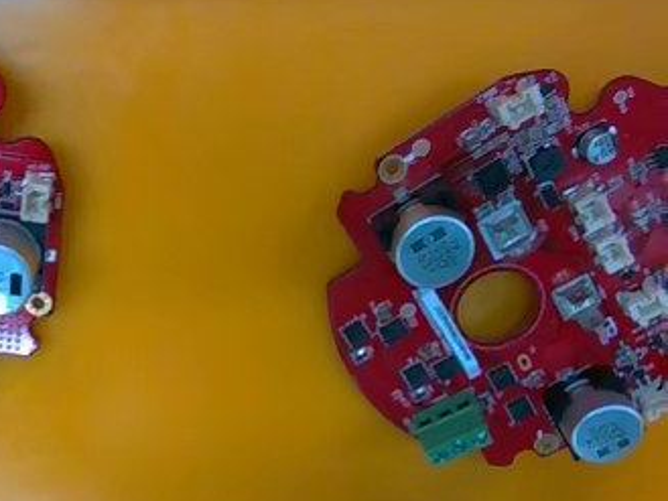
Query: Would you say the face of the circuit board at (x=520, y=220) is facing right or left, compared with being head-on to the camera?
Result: Right
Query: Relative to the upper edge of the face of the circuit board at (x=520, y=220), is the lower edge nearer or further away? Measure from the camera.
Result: Further away
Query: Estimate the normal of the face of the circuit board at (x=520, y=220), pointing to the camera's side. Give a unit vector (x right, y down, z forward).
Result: [0.08, 0.34, -0.94]
